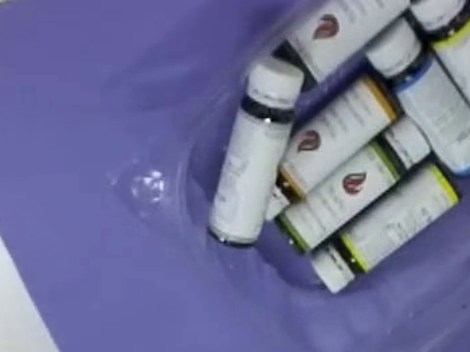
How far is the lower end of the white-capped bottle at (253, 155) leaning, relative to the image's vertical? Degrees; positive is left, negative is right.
15
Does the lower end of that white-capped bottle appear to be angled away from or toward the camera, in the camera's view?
away
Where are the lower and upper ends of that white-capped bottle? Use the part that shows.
(228, 244) and (279, 60)
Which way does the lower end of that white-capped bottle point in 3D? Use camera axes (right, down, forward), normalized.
x=-0.26, y=0.91, z=0.32
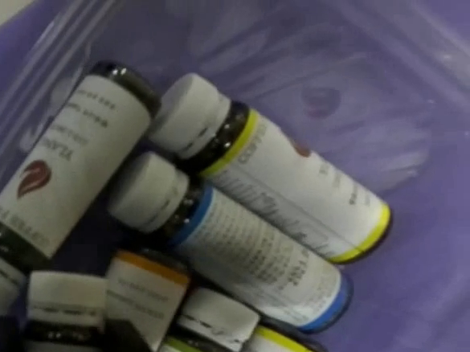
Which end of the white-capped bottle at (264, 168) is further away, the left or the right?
right
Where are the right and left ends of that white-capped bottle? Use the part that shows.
(377, 246) and (162, 98)
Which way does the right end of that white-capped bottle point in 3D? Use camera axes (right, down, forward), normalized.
x=0.75, y=0.57, z=0.34
